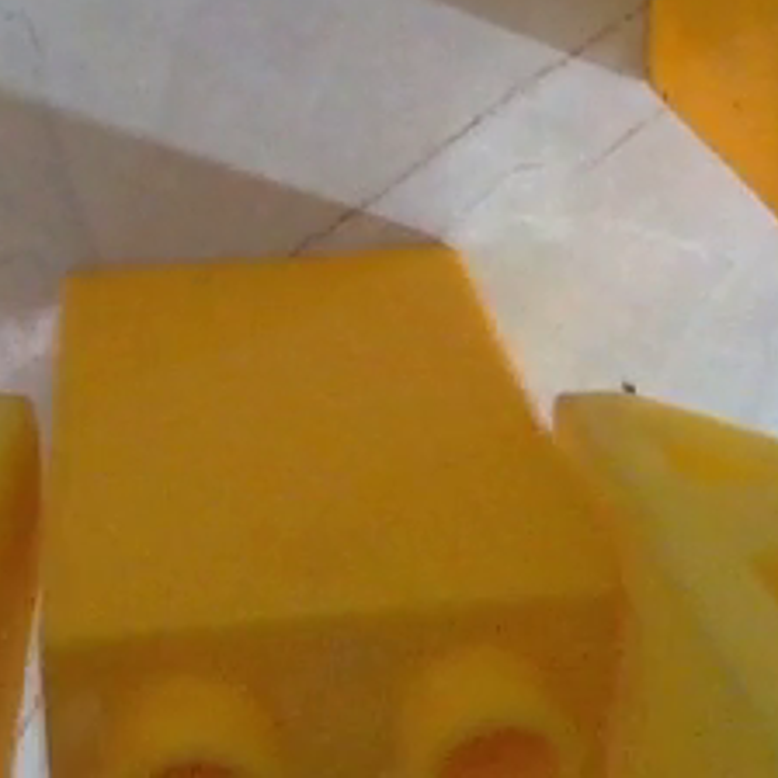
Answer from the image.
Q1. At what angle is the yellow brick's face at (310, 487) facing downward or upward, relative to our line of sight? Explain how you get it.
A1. Normal (right, down, forward): [0.03, -0.85, -0.53]
Result: 54° up

